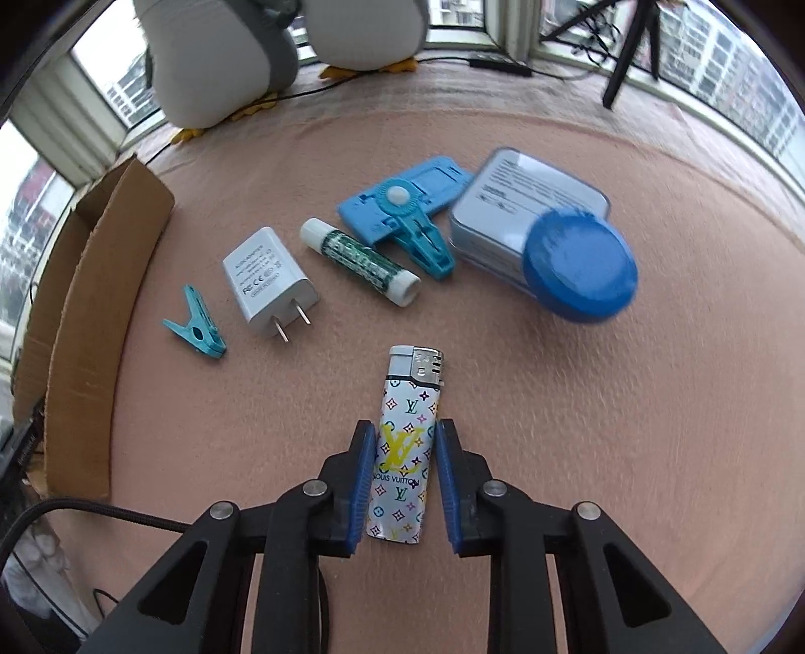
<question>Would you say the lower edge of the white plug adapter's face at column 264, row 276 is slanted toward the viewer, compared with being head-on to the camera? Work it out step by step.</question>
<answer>Normal (right, down, forward): [-0.12, -0.36, -0.93]
Result: yes</answer>
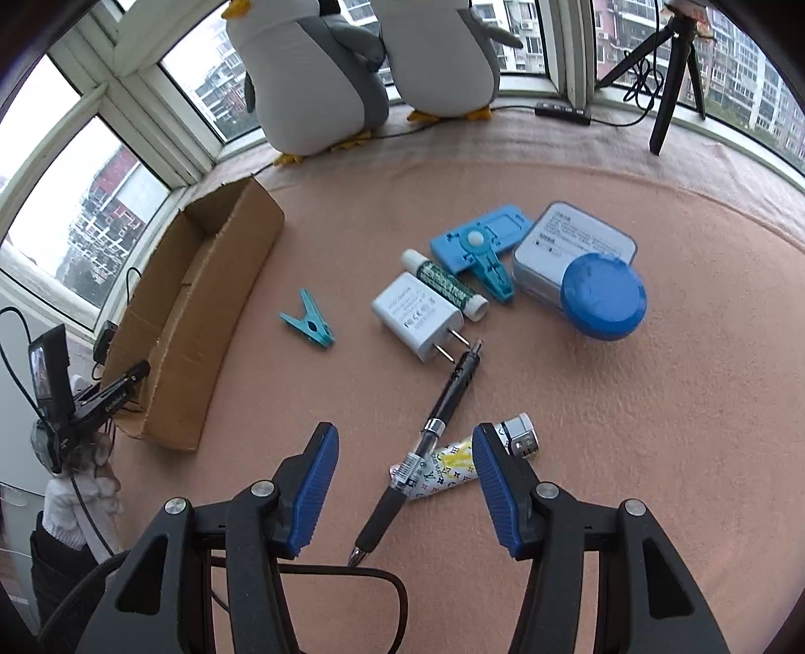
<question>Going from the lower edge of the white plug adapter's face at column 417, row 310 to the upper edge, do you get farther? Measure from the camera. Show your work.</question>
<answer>Normal (right, down, forward): [-0.31, -0.43, -0.85]
Result: yes</answer>
